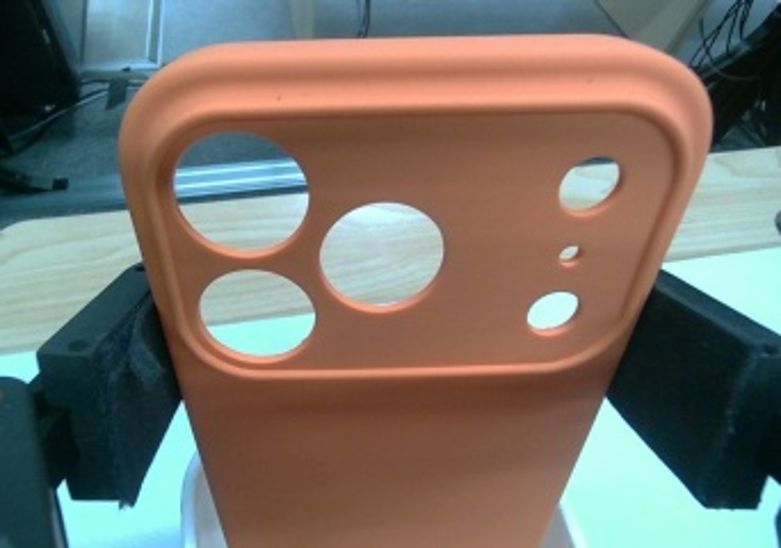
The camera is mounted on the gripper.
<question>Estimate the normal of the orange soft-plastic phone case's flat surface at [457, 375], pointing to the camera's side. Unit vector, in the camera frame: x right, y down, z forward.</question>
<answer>(0.10, 0.51, -0.85)</answer>
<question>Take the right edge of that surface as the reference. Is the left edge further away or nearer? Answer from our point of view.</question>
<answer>nearer</answer>
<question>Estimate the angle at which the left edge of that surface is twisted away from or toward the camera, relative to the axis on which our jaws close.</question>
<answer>0 deg</answer>
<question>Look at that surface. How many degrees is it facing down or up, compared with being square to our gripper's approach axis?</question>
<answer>13 deg down</answer>
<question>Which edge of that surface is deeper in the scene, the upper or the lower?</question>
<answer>the lower edge</answer>
